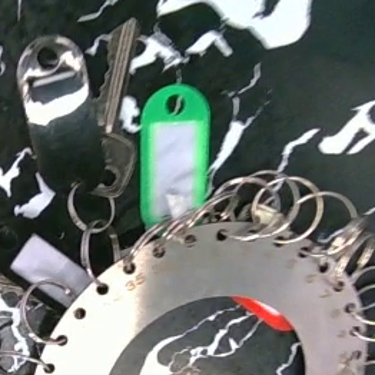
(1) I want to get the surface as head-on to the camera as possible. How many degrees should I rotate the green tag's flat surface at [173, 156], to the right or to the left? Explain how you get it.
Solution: Normal (right, down, forward): [0.26, 0.12, -0.96]
Result: Turn it to the left by 14 deg
